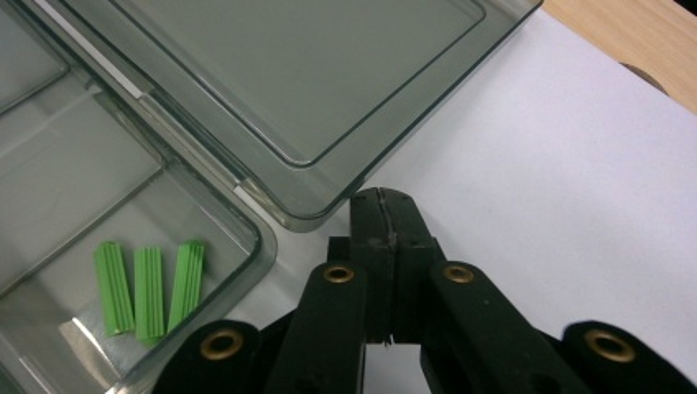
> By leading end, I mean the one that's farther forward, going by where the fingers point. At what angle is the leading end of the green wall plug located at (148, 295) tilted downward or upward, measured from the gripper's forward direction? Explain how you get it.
Ends: upper (148, 248); lower (149, 344)
Axis, lower to upper (right, down, forward): [-0.16, -0.95, 0.27]
Fingers: [-0.01, -0.31, 0.95]
Result: 56 deg up
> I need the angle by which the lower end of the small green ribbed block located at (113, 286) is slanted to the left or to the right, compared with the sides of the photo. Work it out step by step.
Ends: lower (121, 332); upper (105, 241)
Result: 10 deg right
